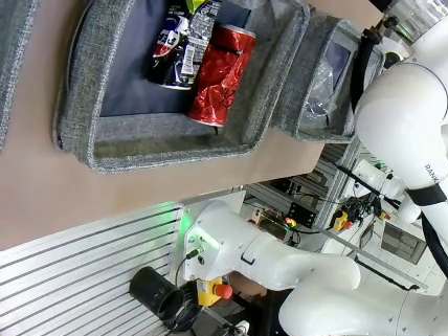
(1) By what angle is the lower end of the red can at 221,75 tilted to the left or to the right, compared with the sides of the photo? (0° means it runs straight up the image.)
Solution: 19 deg left
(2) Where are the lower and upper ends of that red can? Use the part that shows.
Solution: 206,124 and 238,28
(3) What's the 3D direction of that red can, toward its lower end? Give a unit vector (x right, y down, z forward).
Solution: (-0.26, 0.94, 0.23)
